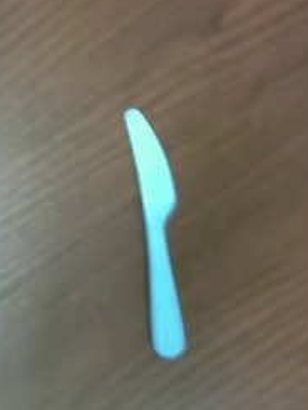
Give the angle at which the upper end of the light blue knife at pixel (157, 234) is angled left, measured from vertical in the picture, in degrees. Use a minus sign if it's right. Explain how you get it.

Ends: upper (145, 106); lower (169, 359)
Result: 5

